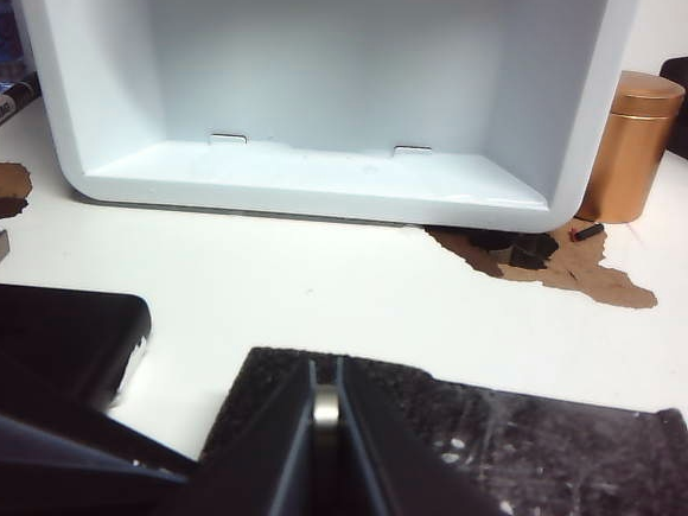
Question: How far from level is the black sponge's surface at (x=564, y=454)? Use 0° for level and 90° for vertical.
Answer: 2 deg

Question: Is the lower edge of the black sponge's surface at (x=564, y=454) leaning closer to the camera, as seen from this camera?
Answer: Yep

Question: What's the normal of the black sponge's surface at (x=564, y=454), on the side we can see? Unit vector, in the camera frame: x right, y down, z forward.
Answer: x=0.04, y=-0.82, z=-0.58

